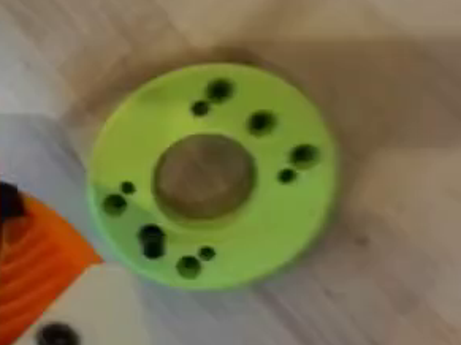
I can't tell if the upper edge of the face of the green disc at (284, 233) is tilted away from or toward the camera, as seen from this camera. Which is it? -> Toward.
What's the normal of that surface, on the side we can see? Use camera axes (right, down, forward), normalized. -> x=0.06, y=0.13, z=-0.99
